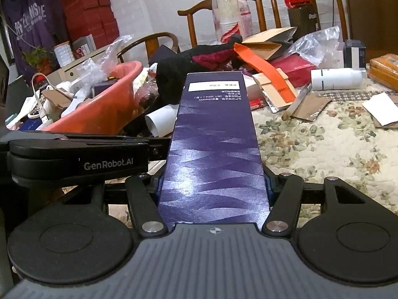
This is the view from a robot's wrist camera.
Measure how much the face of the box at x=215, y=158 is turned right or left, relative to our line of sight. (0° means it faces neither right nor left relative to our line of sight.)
Left by 2°
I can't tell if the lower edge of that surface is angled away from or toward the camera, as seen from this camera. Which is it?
Toward
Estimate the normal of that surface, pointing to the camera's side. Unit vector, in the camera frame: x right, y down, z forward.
[-0.07, -0.70, -0.71]
